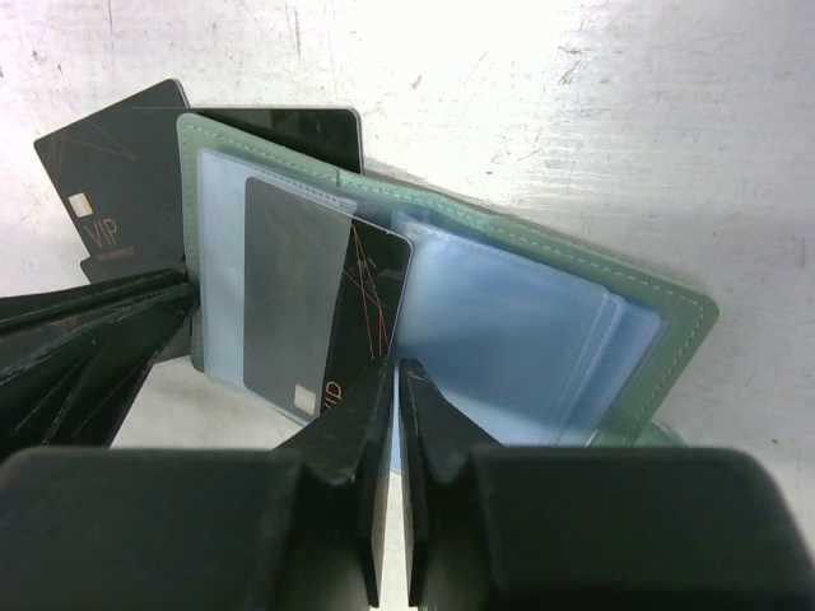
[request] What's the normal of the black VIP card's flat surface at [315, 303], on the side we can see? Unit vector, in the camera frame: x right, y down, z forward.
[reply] x=-0.48, y=0.39, z=-0.79
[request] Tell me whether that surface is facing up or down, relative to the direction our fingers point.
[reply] up
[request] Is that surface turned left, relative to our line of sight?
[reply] yes
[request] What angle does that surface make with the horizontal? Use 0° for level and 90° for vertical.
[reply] 6°
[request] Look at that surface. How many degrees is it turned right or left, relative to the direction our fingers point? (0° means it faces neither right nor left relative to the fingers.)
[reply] 31° left
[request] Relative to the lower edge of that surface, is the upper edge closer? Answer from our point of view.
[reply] yes
